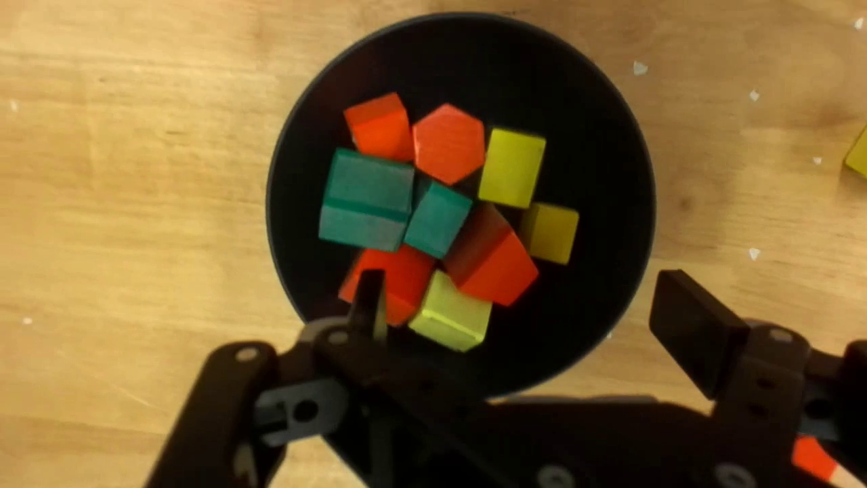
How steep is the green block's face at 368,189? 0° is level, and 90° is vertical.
13 degrees.
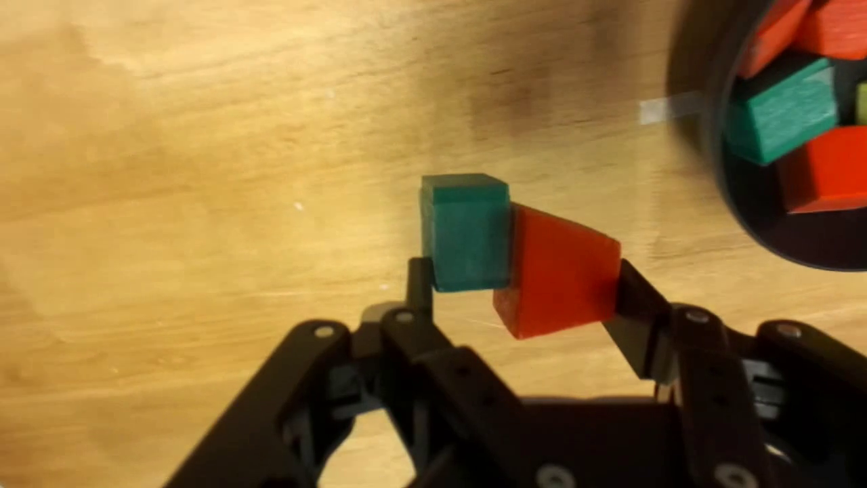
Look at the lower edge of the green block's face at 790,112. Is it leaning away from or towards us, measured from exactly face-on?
Away.
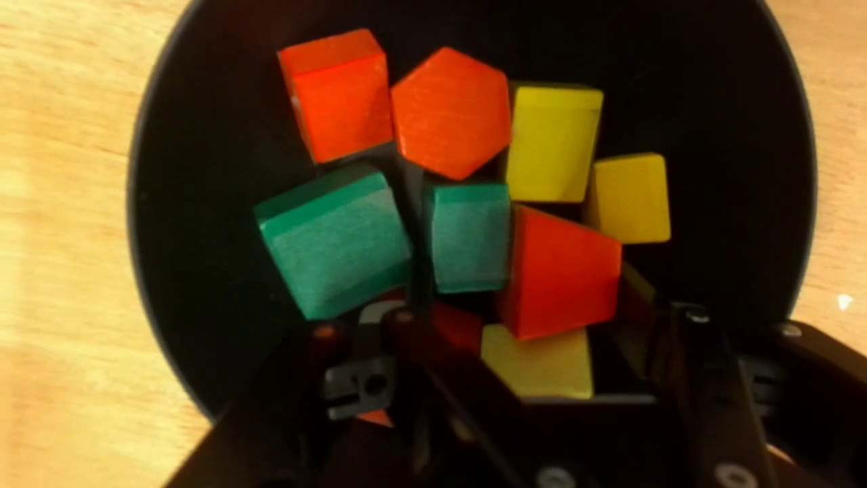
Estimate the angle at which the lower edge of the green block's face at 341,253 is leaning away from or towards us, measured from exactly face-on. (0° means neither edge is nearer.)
15 degrees away.
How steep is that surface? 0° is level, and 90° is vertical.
19 degrees.
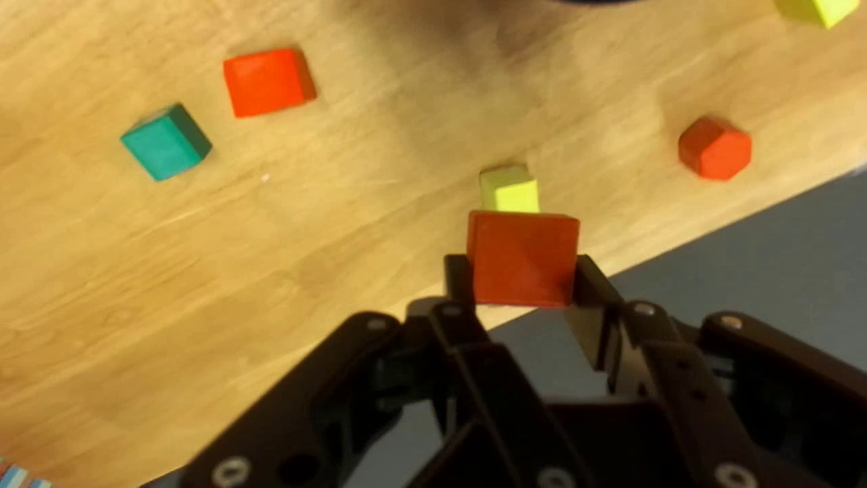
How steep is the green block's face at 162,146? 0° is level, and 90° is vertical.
2 degrees.
